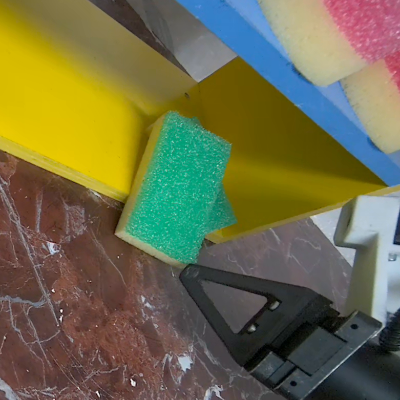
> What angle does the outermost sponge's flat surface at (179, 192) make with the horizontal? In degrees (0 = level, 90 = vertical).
20°
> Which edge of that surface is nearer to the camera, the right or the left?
the left edge
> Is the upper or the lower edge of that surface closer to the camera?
the lower edge
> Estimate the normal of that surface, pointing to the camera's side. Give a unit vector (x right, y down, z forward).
[0.72, -0.17, -0.67]
